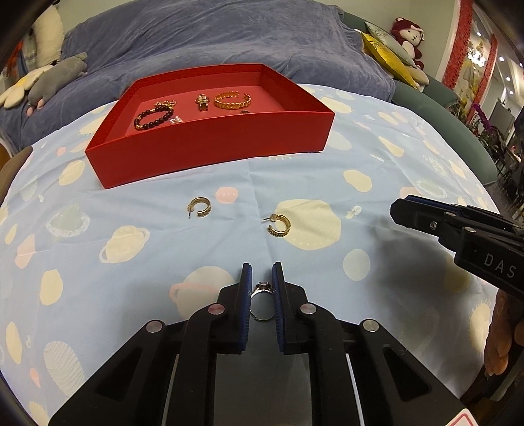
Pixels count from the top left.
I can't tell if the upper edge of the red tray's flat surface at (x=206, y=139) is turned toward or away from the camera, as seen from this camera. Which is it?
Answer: Toward the camera.
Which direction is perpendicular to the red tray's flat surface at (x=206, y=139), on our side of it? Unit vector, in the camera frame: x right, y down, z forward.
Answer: (0.30, 0.77, -0.55)
